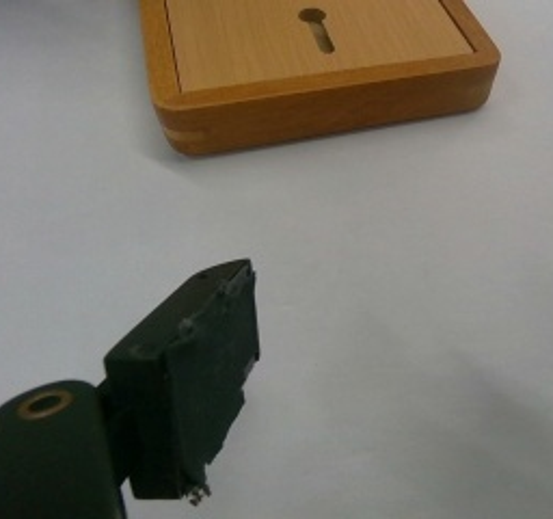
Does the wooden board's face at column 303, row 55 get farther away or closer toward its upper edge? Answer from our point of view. Farther away.
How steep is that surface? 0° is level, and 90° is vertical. 0°.
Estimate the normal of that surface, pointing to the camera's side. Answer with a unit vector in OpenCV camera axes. x=-0.11, y=-0.52, z=-0.85
